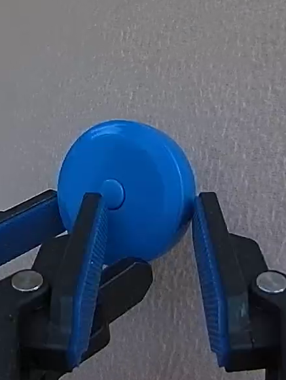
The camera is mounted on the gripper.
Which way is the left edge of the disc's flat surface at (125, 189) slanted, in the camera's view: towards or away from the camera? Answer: away
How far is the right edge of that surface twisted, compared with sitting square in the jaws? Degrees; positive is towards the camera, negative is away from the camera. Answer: 24
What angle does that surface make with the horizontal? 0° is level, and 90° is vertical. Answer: 10°
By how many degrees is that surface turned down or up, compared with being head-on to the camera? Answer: down by 4°
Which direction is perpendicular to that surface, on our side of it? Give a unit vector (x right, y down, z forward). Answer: (-0.42, 0.07, -0.91)
